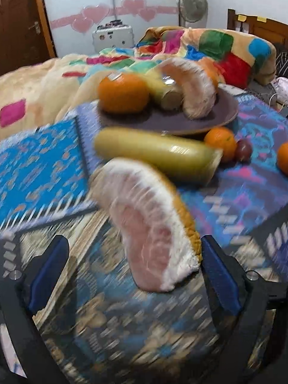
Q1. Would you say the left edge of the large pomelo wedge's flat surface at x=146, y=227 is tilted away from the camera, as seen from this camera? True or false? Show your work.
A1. Normal (right, down, forward): [-0.51, -0.19, -0.84]
Result: True

